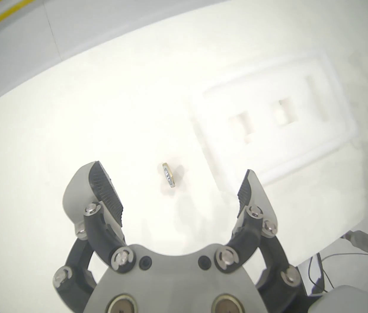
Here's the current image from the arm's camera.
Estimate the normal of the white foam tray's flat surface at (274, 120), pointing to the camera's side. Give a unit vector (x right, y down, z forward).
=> (0.10, -0.04, -0.99)
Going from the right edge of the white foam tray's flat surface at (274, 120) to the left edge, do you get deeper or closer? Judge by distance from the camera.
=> Closer.
